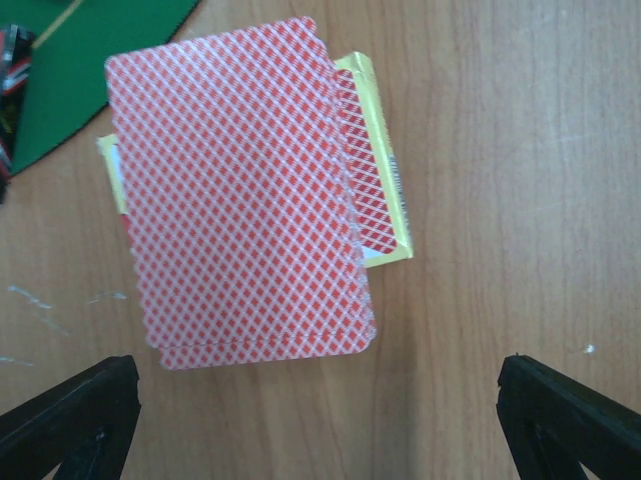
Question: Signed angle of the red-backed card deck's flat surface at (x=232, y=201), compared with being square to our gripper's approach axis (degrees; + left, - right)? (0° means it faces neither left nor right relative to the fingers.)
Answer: 7

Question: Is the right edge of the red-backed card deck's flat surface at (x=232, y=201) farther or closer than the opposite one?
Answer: Closer

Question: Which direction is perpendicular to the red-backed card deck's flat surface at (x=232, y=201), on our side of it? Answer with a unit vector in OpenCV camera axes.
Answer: (-0.12, 0.07, -0.99)

